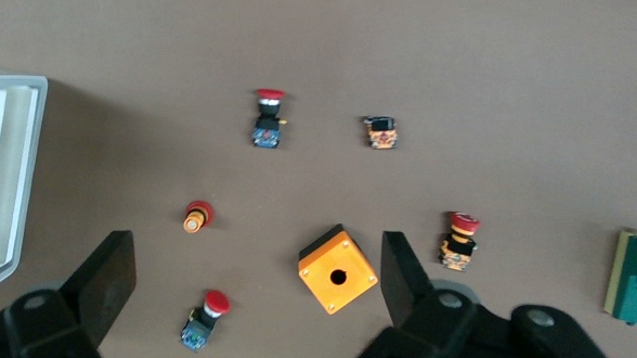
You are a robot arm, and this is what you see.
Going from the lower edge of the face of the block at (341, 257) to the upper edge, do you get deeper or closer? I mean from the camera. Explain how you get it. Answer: Normal (right, down, forward): x=0.05, y=0.22, z=-0.97
Result: Closer.
